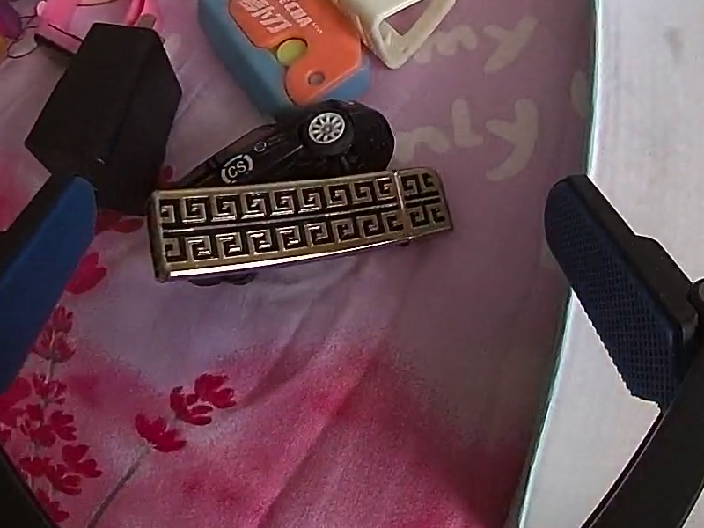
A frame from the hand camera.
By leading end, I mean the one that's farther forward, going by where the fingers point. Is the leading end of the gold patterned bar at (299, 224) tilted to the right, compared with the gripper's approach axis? Yes
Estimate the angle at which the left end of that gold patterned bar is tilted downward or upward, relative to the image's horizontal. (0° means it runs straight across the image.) 9° downward
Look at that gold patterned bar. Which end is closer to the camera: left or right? The left end
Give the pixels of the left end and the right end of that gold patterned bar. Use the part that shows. (150, 242) and (446, 195)
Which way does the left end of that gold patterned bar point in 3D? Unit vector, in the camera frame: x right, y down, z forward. [-0.86, 0.20, -0.46]
